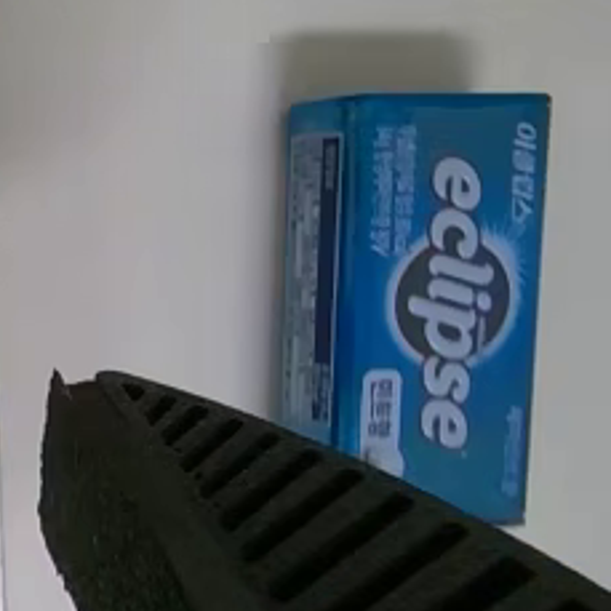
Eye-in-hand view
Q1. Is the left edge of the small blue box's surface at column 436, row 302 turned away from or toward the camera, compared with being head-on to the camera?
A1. toward

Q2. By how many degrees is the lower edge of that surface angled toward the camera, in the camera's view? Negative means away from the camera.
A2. -5

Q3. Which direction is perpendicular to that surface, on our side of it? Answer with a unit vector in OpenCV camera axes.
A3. (0.54, 0.07, -0.84)

